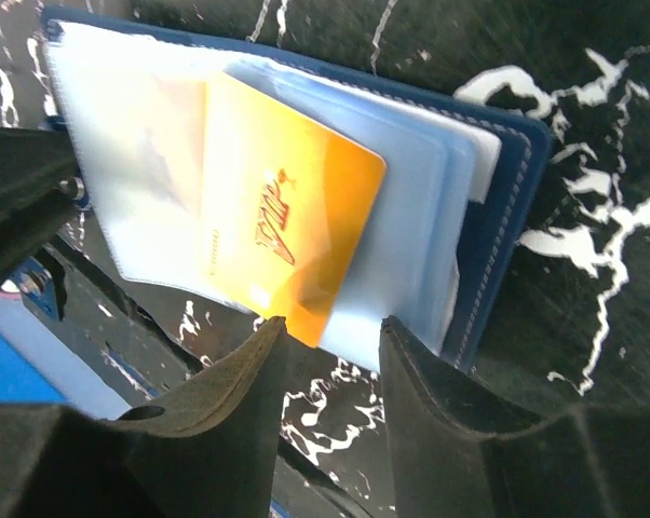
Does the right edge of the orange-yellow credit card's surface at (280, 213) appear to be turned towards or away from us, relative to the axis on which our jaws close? Towards
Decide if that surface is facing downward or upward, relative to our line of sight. Down
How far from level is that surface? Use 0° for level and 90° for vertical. 6 degrees
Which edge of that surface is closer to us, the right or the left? Right
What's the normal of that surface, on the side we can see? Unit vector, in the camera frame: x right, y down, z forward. x=-0.47, y=0.51, z=-0.73
